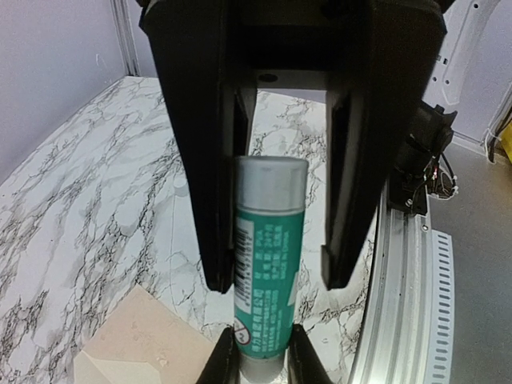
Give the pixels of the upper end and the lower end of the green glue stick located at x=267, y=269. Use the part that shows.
x=272, y=156 and x=260, y=383
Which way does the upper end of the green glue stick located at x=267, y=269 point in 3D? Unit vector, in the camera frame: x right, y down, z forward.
[0.04, -0.98, -0.21]
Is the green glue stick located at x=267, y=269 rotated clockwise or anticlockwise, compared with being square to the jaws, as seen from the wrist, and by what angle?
Clockwise by 4°.
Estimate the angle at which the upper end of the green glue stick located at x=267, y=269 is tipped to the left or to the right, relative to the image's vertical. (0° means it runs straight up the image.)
Right by 3°.
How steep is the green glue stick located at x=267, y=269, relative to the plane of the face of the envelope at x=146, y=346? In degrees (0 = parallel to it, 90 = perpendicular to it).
52°.
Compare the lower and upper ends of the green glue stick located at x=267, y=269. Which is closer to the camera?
Upper.
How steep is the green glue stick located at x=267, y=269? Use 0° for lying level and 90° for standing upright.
53°.
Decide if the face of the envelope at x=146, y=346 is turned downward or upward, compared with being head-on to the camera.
Up.
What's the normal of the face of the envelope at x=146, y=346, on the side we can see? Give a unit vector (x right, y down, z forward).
[0.00, -0.64, -0.77]
